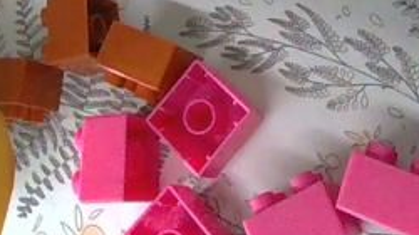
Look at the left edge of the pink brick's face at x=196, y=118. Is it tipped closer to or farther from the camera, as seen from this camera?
Farther
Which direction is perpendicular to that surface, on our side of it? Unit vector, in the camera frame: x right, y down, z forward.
x=-0.23, y=-0.14, z=-0.96
